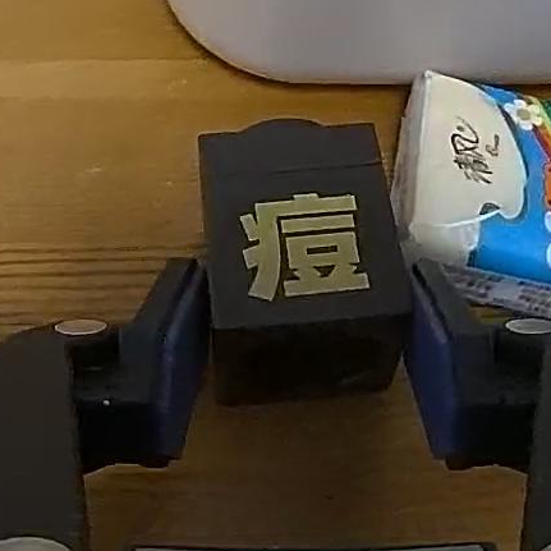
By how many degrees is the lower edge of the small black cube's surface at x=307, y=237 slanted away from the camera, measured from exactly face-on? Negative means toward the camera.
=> -37
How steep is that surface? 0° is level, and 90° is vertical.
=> 14°
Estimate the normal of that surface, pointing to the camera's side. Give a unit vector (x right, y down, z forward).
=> x=-0.06, y=-0.57, z=-0.82
